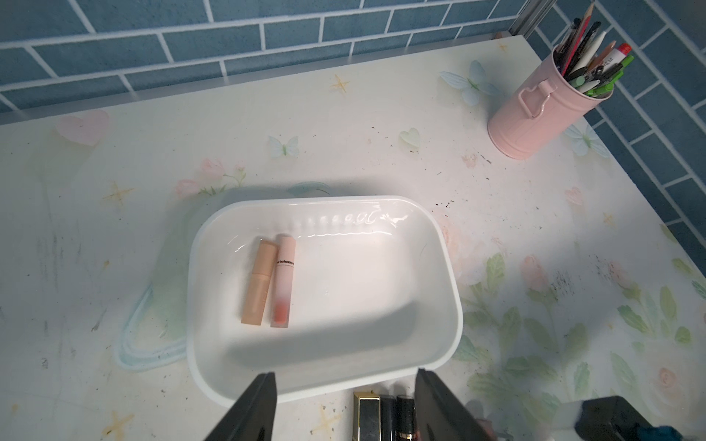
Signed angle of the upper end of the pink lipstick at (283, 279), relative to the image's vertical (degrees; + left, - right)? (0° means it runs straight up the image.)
-5

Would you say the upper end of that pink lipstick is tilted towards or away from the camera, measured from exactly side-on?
Away.

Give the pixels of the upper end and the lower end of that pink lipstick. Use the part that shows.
(287, 235) and (279, 327)

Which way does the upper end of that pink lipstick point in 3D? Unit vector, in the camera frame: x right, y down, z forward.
[-0.02, -0.91, 0.42]

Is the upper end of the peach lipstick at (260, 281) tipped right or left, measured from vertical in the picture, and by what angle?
13 degrees right.

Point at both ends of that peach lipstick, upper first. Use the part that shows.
(269, 240) and (249, 324)

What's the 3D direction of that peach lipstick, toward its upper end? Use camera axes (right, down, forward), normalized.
[0.13, -0.92, 0.37]

